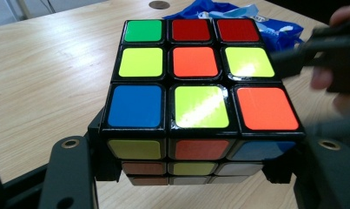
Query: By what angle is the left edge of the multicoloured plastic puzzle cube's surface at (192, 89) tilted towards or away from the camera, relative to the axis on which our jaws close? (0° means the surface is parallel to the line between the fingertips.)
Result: away by 1°
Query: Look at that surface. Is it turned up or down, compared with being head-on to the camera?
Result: up
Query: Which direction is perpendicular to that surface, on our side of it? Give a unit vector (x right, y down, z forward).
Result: (0.03, -0.52, -0.85)
